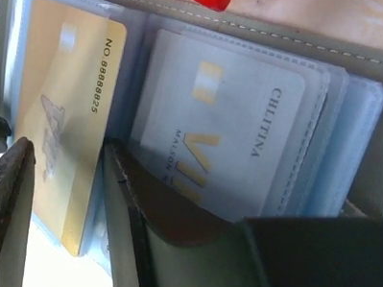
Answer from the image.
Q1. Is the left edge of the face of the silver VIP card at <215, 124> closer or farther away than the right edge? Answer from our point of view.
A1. Farther away

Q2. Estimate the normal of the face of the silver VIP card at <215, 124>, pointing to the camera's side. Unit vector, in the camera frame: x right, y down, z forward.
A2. x=-0.46, y=0.13, z=-0.88

